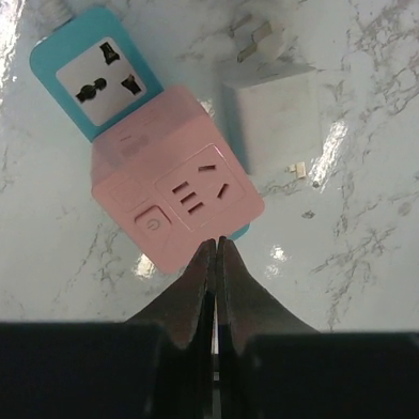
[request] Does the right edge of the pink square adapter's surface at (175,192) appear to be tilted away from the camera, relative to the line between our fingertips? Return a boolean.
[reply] True
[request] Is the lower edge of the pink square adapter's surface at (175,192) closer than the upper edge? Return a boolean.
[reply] False
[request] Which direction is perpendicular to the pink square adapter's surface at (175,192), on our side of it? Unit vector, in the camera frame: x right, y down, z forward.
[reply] [0.26, 0.44, -0.86]
